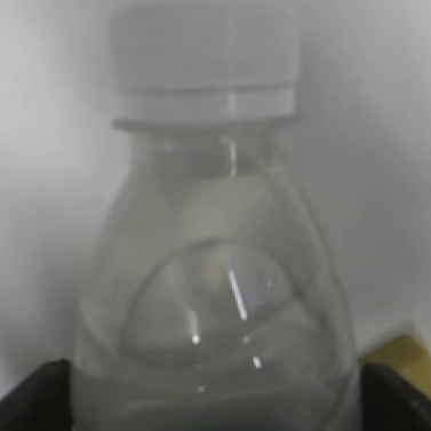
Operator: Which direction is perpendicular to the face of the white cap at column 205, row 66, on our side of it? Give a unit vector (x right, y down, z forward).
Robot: [0.13, 0.29, -0.95]
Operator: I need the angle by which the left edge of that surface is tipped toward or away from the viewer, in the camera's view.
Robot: 6° toward the viewer
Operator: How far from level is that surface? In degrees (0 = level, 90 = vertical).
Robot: 1°
